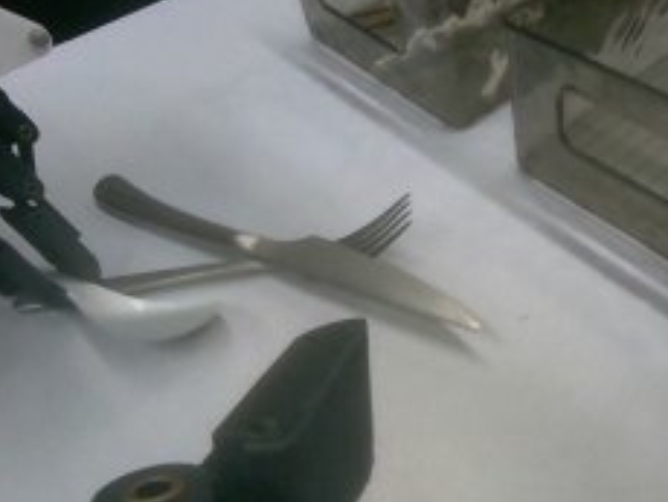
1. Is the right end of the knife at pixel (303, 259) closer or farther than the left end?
Closer.
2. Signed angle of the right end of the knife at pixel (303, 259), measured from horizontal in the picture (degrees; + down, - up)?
17
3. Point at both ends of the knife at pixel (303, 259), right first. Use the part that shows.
(482, 312) and (92, 196)
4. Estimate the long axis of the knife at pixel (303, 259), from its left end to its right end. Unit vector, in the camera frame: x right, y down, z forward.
x=0.78, y=0.22, z=-0.59
